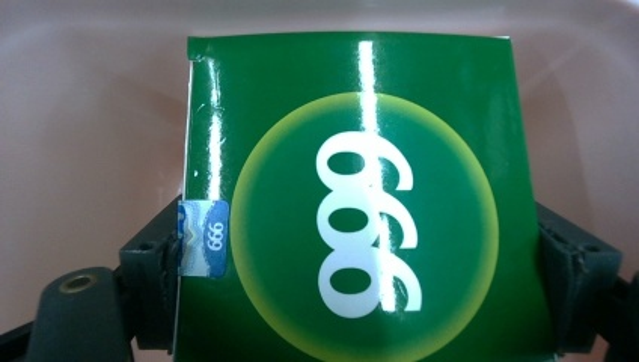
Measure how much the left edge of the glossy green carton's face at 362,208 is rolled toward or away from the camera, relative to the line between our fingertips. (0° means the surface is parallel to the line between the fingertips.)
0 degrees
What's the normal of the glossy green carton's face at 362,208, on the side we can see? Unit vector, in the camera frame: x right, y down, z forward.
[0.01, -0.16, -0.99]
